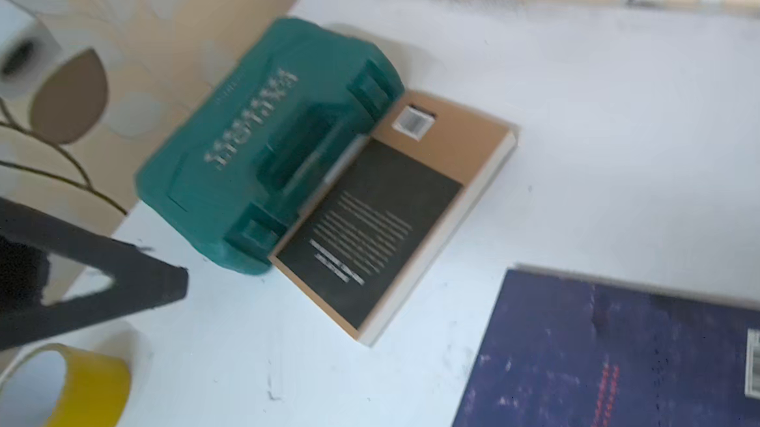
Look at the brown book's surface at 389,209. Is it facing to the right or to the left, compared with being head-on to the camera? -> left
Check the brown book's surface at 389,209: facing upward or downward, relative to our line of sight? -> up
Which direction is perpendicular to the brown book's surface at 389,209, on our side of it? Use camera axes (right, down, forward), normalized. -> (-0.53, -0.53, -0.66)
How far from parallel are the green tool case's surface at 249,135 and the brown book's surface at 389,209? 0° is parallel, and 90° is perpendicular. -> 3 deg
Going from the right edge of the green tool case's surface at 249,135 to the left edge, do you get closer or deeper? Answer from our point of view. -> deeper
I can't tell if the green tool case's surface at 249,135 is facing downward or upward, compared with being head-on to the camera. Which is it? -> up
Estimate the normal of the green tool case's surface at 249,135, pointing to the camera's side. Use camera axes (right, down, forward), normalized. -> (-0.50, -0.51, -0.70)
